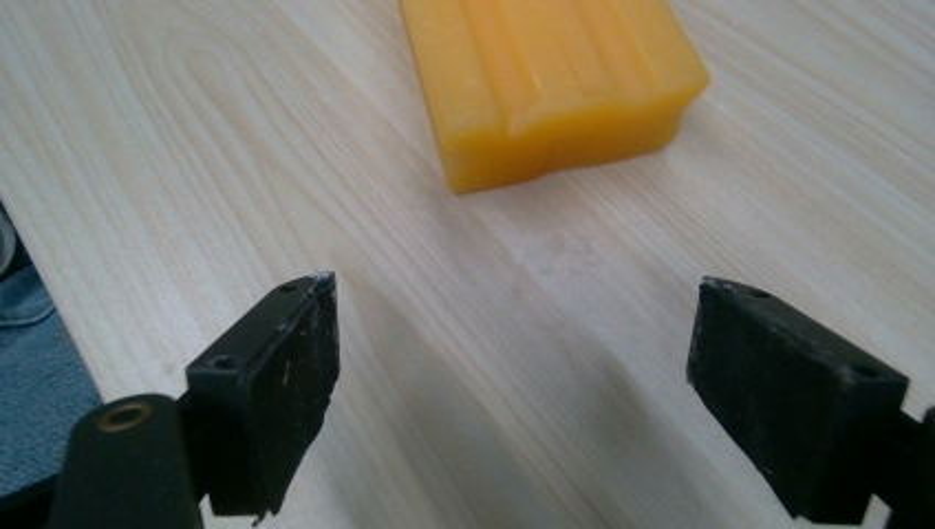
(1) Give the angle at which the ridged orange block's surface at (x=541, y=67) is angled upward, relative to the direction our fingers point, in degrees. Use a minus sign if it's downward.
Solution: 38
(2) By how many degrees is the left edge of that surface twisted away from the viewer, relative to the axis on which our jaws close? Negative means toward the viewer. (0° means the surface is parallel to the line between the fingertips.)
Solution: 0
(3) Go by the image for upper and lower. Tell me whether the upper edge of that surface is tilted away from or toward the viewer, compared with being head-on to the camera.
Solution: away
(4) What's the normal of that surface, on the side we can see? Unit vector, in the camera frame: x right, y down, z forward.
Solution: (0.00, -0.34, -0.94)
